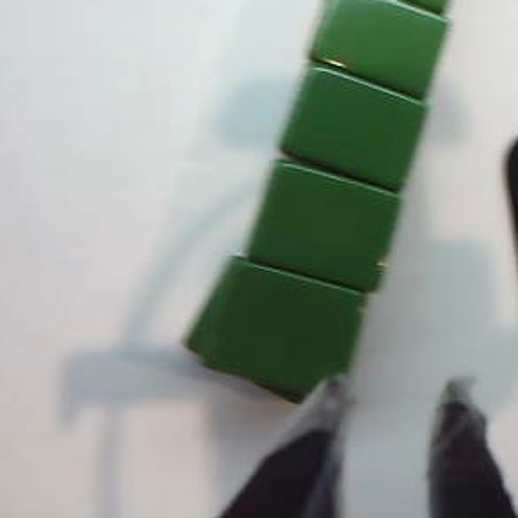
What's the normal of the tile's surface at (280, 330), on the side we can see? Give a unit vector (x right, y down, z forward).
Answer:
[-0.02, -0.06, -1.00]
